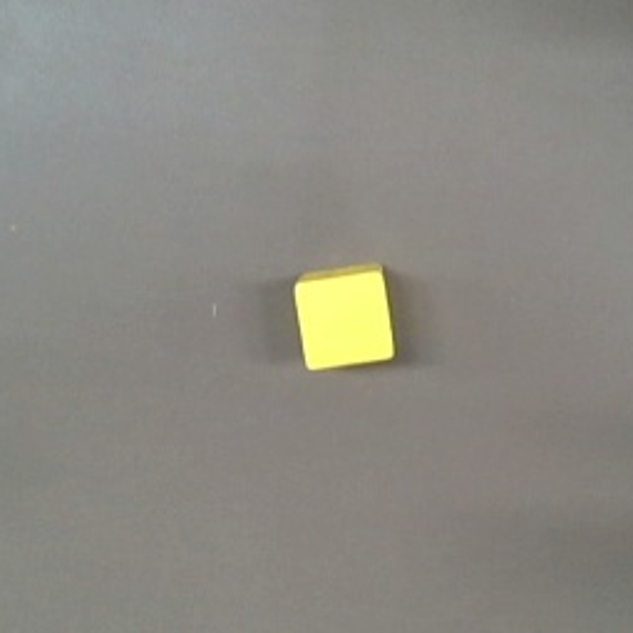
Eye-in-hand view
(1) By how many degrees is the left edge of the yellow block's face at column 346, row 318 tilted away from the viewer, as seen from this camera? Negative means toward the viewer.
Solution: 3
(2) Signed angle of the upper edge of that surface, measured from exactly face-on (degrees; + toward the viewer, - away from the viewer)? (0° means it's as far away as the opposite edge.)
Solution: 8
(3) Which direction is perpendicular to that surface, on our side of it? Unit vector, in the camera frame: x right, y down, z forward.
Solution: [-0.08, 0.13, -0.99]
